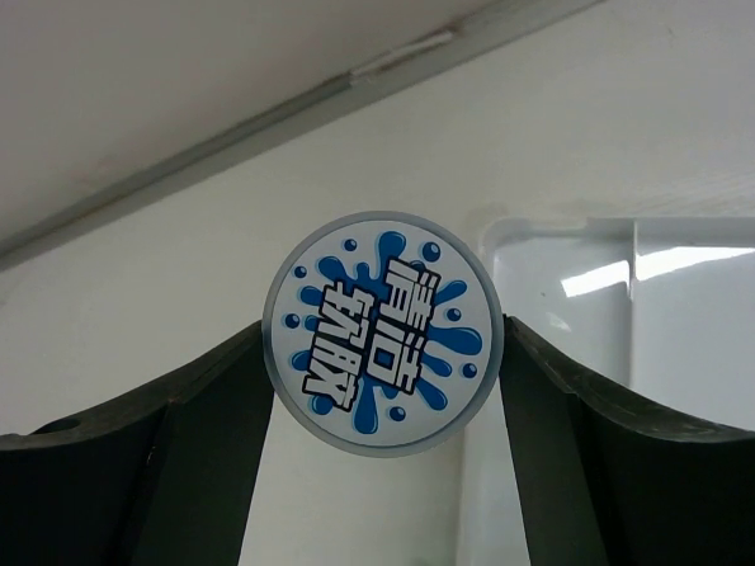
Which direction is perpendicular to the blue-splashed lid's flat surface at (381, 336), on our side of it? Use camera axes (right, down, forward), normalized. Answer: x=-0.15, y=0.02, z=-0.99
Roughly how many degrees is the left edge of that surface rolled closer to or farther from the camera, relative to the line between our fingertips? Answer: farther by 5 degrees
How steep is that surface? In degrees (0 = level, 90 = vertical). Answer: 20 degrees
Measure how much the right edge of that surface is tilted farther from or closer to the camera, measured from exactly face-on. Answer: closer by 8 degrees
